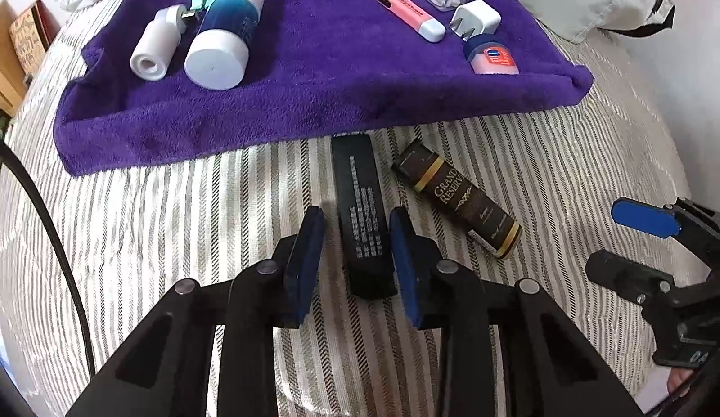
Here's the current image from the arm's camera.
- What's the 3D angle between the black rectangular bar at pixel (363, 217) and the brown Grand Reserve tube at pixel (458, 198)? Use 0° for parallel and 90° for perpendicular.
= 43°
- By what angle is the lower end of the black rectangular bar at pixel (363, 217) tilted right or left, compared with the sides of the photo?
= right by 7°
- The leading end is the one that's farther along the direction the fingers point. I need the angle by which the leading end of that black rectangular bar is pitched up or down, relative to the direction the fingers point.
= up by 49°
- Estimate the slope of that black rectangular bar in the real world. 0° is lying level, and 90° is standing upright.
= 2°
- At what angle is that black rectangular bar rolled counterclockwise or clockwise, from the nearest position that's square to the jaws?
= counterclockwise by 9°
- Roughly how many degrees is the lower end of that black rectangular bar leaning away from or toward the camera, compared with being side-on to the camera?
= toward by 11°
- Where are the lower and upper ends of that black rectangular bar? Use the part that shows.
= (373, 300) and (353, 133)
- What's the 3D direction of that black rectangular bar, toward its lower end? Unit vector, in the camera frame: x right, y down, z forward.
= x=0.12, y=0.97, z=-0.21
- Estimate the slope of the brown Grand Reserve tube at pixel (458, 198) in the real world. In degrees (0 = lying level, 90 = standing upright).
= 0°
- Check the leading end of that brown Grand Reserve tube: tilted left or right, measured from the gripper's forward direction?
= left
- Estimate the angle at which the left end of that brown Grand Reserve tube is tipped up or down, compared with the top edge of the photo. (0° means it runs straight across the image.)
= up by 39°
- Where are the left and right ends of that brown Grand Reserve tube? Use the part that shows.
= (399, 152) and (516, 244)
